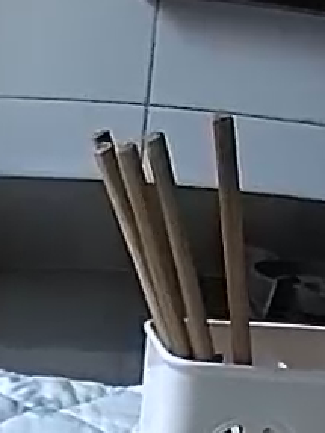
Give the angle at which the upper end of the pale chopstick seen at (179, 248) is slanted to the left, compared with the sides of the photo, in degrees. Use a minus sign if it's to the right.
13
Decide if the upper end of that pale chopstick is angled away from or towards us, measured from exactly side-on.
Towards
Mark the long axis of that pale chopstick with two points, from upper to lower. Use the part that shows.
(153, 134) and (204, 362)
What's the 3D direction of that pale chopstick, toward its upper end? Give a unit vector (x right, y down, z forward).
[-0.20, -0.89, -0.42]
